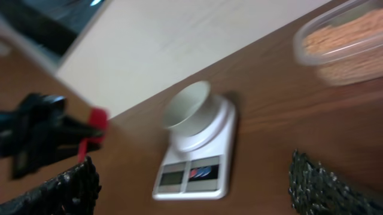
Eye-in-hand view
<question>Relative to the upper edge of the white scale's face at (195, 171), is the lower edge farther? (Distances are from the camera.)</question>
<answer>No</answer>
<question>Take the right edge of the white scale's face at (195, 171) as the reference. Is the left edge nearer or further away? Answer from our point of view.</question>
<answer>Further away</answer>
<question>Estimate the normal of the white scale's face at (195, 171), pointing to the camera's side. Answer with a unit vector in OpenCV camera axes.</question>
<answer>(-0.64, -0.58, -0.50)</answer>
